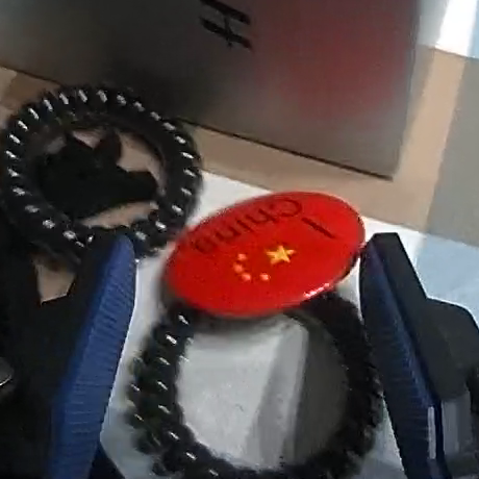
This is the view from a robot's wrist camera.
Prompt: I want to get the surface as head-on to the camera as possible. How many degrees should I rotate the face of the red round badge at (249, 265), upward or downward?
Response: Turn it down by 36°

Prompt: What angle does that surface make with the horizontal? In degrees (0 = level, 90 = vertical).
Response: 18°

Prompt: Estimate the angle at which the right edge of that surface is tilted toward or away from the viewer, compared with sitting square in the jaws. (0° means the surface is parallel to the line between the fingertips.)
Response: Toward by 20°

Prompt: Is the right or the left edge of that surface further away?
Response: Left

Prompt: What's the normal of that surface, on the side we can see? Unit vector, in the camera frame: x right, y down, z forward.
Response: (-0.36, -0.58, -0.73)

